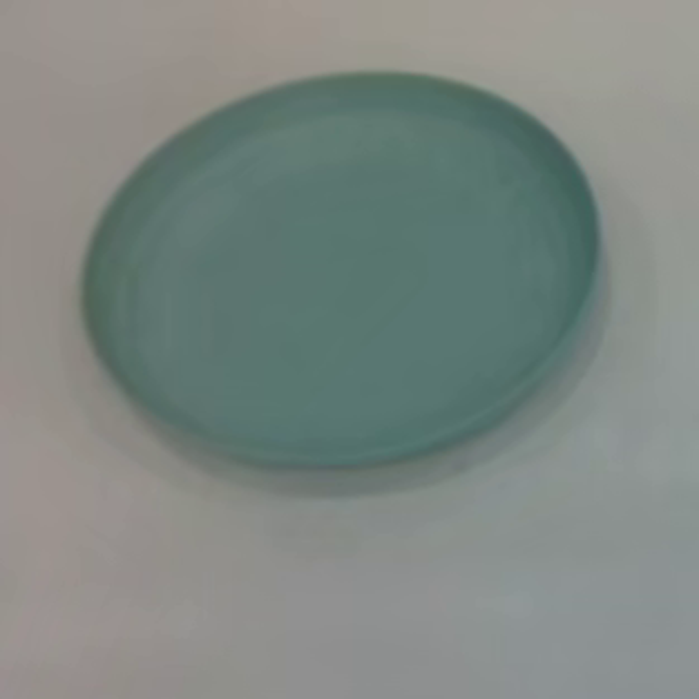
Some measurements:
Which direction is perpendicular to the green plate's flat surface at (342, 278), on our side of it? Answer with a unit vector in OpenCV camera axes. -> (-0.18, -0.62, -0.76)
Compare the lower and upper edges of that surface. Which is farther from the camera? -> upper
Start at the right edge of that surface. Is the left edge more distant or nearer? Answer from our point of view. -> more distant
